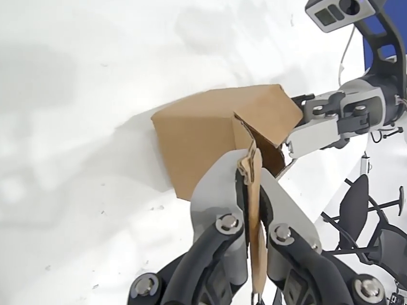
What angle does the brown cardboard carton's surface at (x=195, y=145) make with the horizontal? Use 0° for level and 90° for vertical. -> 82 degrees.
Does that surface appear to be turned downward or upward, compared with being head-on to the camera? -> Down.
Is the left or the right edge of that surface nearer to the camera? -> Right.
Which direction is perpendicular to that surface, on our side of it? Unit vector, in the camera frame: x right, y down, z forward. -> x=-0.69, y=0.36, z=-0.63
